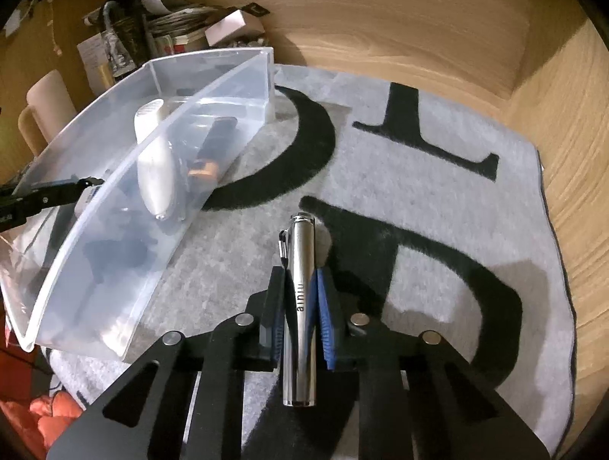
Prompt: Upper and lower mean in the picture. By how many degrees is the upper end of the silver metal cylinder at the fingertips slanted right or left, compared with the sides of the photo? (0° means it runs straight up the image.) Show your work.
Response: Ends: upper [300, 212]; lower [299, 406]
Result: 0°

